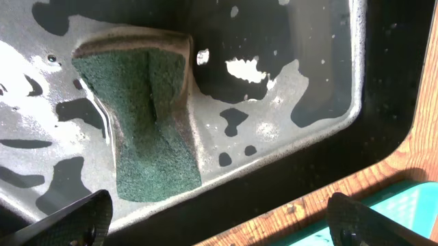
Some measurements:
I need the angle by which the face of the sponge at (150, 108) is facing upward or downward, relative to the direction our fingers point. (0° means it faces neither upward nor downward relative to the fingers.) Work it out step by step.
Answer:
Normal (right, down, forward): (0.37, 0.48, -0.80)
Fingers: (0.01, -0.44, 0.90)
Result: 5 deg down
